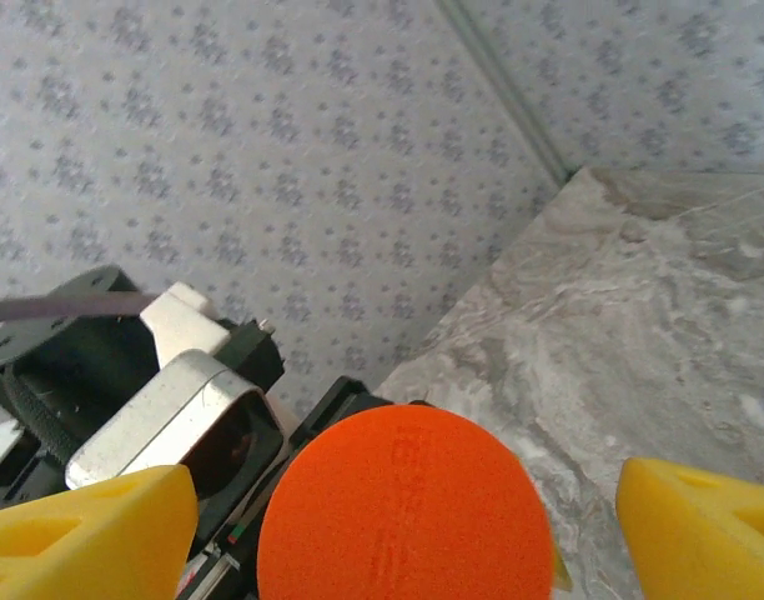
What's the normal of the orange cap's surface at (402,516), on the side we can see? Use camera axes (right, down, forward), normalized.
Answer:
x=-0.11, y=-0.57, z=-0.81
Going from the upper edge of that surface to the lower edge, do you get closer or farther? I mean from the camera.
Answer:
closer
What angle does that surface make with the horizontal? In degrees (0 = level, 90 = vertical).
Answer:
39°
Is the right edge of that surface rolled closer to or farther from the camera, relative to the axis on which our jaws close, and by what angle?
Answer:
closer by 4°
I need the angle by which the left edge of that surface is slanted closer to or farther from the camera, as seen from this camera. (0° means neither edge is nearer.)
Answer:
farther by 5°
